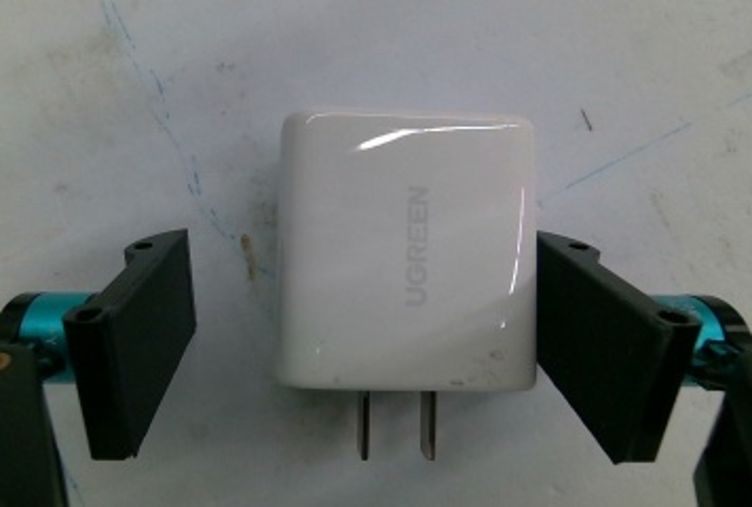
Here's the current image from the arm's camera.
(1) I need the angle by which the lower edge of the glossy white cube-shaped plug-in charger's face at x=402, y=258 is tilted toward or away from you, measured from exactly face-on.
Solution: 2° toward
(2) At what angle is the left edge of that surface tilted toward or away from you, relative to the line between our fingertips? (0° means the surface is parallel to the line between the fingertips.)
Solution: 1° toward
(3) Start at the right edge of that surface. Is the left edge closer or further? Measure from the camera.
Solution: closer
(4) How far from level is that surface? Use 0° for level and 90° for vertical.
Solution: 1°
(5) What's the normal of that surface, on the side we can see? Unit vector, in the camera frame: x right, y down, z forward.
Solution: (0.16, -0.05, -0.99)
